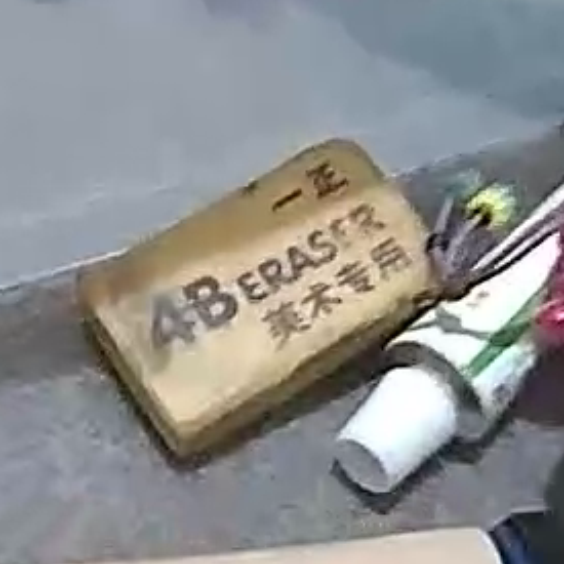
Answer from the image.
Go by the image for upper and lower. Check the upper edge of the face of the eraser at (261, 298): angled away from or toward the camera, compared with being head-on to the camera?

away

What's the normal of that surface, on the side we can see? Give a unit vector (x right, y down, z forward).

x=0.09, y=-0.44, z=-0.89

